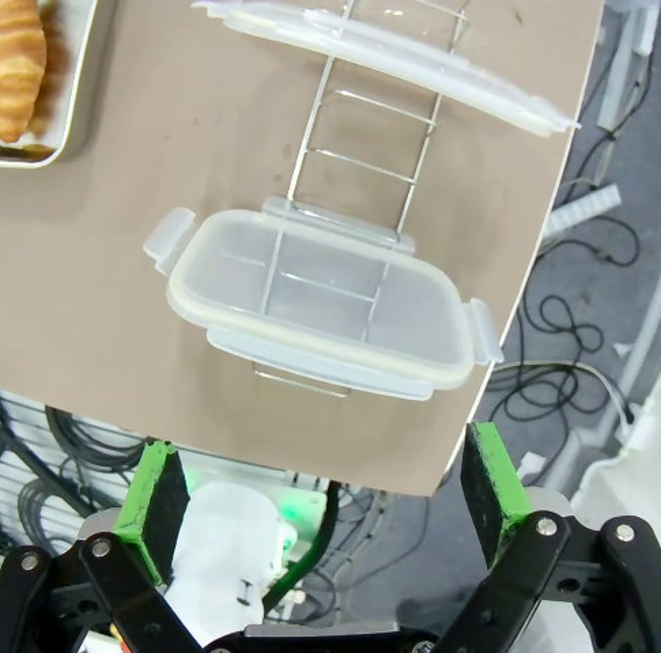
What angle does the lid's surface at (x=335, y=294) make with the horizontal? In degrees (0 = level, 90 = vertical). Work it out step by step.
Normal (right, down, forward): (0.28, -0.80, -0.52)
Up: (0.00, 0.32, -0.95)
Result: 76°
